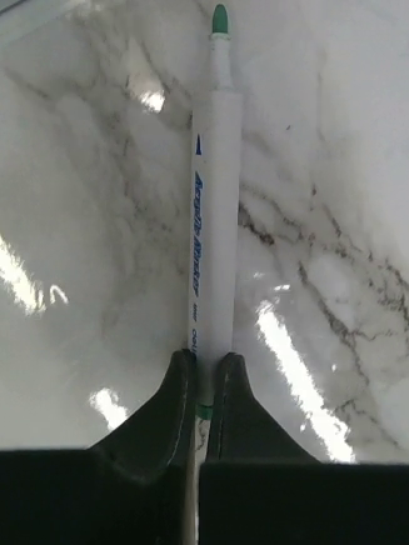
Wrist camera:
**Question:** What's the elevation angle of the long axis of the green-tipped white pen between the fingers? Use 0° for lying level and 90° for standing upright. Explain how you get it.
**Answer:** Ends: upper x=223, y=4; lower x=206, y=418
Axis, lower to upper (right, down, forward): [0.04, -0.98, -0.20]
Up: [0.02, 0.25, -0.97]
Result: 3 degrees

